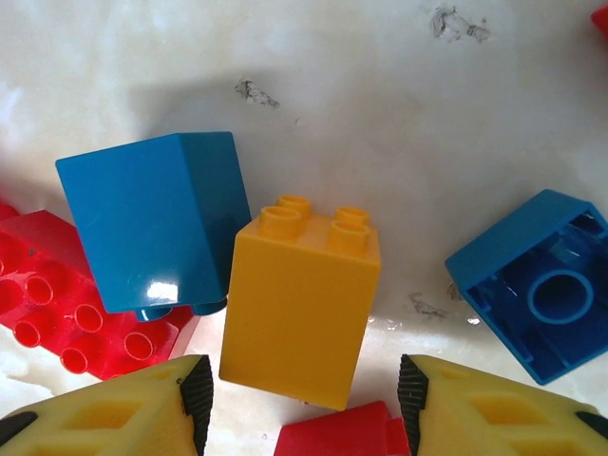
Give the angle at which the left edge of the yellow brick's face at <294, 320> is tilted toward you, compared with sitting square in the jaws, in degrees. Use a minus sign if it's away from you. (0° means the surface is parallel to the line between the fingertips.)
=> -9
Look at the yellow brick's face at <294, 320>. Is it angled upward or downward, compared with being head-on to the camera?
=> down
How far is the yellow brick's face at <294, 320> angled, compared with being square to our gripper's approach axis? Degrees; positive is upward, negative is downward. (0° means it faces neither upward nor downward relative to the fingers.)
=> 10
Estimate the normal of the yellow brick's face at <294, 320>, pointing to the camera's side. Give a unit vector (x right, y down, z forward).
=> [-0.14, 0.25, -0.96]
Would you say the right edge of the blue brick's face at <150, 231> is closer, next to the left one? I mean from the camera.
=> yes
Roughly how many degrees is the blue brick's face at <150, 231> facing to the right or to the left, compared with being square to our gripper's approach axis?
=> left by 9°
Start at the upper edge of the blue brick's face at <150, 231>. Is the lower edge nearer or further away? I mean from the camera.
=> further away
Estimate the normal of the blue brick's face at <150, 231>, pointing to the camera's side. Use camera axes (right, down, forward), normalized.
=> [-0.15, 0.27, -0.95]
